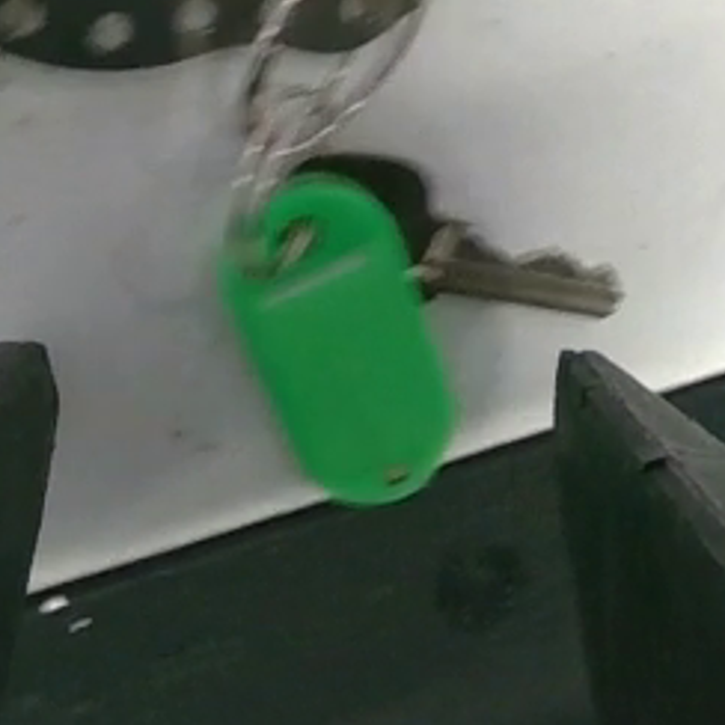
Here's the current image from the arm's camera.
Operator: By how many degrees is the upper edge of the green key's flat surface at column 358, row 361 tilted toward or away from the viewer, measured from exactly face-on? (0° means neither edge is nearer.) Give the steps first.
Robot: Normal (right, down, forward): [0.31, 0.41, -0.86]
Result: Toward by 25°
